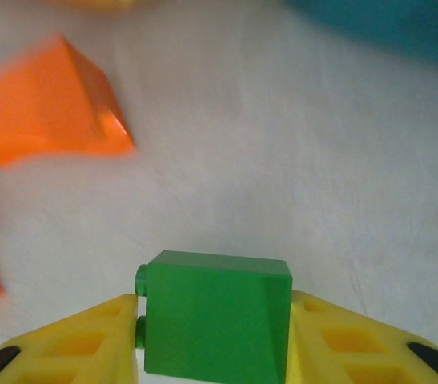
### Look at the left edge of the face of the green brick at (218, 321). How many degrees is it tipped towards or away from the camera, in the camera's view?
Away by 6°

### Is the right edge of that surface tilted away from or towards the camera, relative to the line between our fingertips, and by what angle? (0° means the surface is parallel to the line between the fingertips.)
Towards by 7°

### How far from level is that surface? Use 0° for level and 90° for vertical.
3°

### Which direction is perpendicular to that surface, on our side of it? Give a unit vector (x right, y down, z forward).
(-0.09, -0.07, -0.99)

